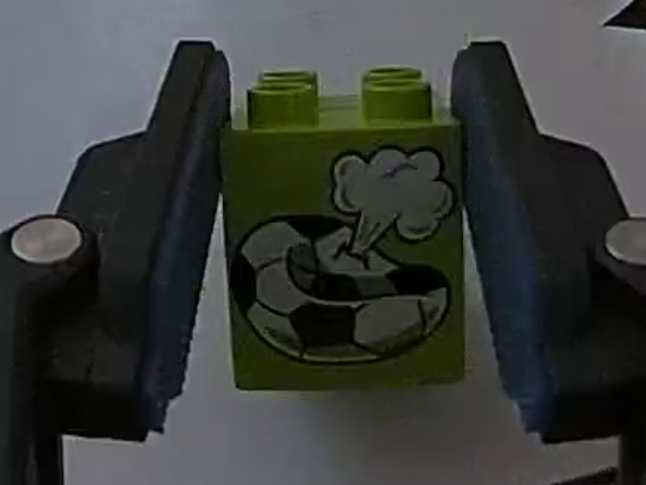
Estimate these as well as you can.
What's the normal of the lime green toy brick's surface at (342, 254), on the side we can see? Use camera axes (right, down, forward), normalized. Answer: (-0.04, 0.43, -0.90)
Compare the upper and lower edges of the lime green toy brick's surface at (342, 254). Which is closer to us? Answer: The upper edge.
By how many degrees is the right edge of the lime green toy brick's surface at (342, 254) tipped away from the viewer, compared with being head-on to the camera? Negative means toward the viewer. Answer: -1
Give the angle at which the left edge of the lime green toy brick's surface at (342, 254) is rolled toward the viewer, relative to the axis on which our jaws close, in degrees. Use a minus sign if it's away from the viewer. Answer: -2
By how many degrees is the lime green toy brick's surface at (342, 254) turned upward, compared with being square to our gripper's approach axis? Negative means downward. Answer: 15
